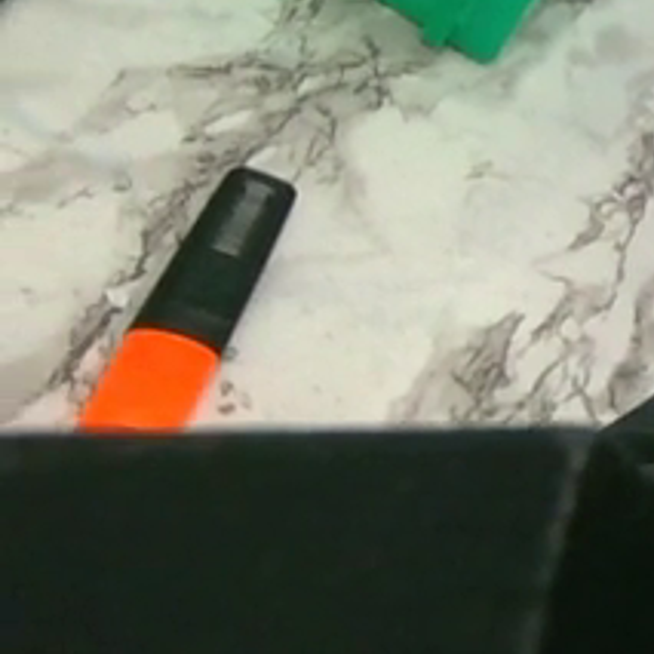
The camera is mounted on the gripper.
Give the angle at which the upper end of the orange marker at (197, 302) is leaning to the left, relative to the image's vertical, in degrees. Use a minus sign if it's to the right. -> -28
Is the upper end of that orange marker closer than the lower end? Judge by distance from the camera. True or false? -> False.
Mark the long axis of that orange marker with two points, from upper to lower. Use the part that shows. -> (263, 175) and (125, 440)
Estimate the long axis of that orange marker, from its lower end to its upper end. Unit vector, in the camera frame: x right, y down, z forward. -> (0.27, -0.80, 0.54)
